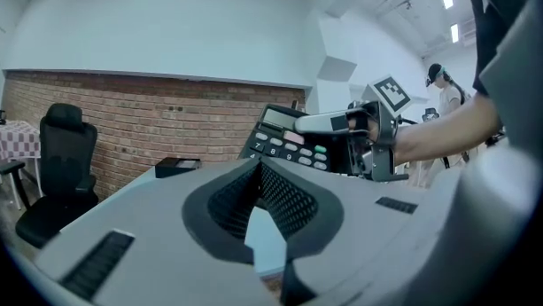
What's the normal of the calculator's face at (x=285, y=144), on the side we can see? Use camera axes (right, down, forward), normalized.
x=0.21, y=-0.36, z=-0.91
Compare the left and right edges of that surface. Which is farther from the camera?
right
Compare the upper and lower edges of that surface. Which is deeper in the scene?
upper
